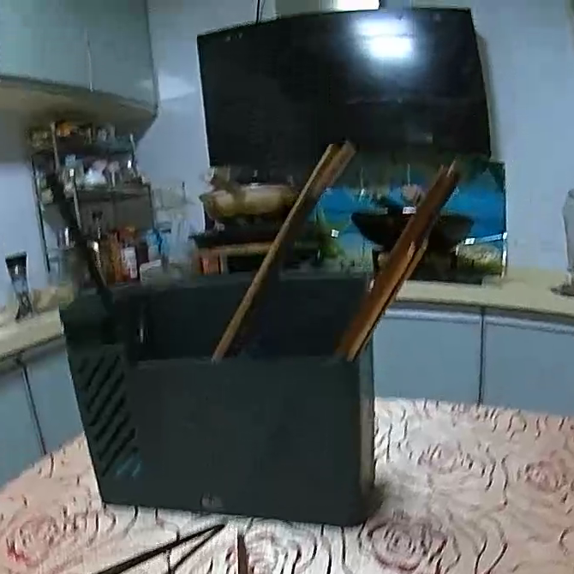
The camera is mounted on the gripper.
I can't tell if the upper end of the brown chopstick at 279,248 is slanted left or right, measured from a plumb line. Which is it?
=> Right
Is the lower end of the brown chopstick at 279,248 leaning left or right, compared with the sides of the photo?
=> Left
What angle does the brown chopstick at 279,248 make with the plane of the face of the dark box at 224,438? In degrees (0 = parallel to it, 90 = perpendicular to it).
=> 3 degrees
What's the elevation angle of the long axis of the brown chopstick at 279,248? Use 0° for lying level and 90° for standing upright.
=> 56 degrees
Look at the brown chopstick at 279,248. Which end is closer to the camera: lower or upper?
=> Upper
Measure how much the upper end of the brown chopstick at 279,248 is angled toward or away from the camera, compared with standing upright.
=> Toward by 10 degrees
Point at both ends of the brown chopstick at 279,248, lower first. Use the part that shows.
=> 216,360 and 346,140
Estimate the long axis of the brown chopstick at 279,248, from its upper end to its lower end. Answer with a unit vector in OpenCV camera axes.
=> [-0.49, 0.85, 0.19]
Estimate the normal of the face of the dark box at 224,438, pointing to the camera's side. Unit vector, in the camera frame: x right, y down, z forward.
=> [-0.29, 0.11, -0.95]
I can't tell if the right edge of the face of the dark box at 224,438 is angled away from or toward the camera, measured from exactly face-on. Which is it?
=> Toward
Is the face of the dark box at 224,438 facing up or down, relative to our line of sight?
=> Down
